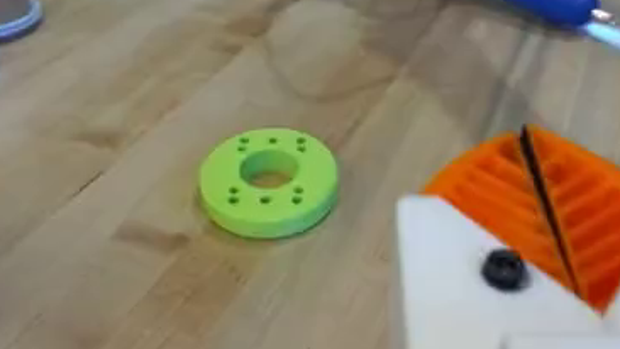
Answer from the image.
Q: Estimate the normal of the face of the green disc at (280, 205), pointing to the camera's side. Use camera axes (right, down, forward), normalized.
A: [-0.03, -0.72, -0.70]
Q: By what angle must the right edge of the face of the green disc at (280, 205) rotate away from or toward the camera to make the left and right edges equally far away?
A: turn it 5 degrees away from the camera
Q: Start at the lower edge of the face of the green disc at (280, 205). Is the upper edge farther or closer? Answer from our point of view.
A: farther
